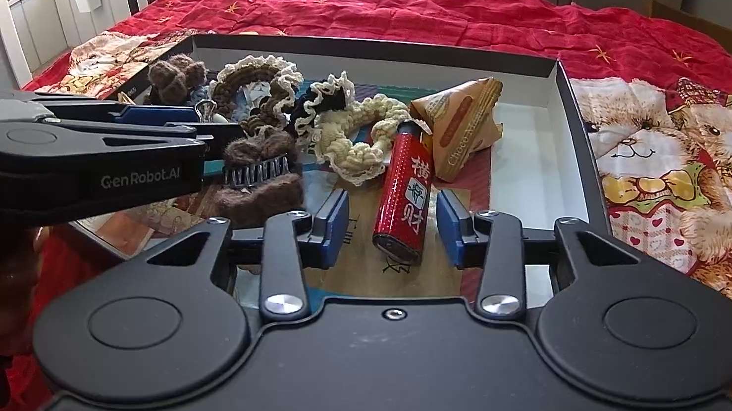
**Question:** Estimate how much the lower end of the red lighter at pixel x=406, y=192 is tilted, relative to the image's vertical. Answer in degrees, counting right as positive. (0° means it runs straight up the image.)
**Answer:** -7

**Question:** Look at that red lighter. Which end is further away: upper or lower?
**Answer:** the upper end

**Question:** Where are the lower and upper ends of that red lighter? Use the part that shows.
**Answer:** x=397, y=263 and x=415, y=121

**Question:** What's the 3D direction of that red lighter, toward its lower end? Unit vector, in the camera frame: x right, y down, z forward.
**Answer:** x=-0.17, y=0.77, z=-0.61

